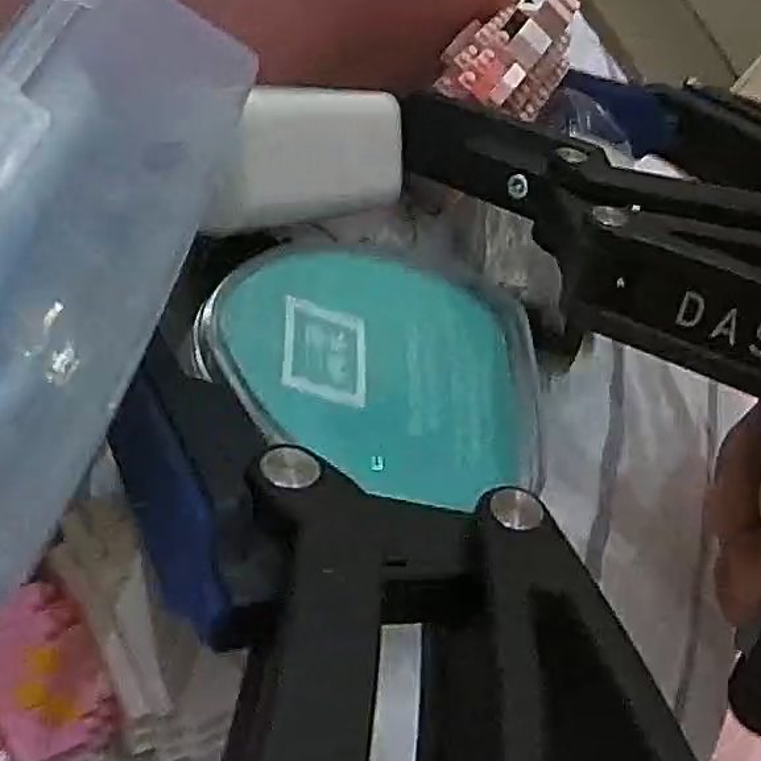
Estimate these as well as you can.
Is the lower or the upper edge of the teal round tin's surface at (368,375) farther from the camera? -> The upper edge
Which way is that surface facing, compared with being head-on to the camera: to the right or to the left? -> To the right
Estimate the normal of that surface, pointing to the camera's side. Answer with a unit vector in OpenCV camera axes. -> x=0.65, y=-0.35, z=-0.68
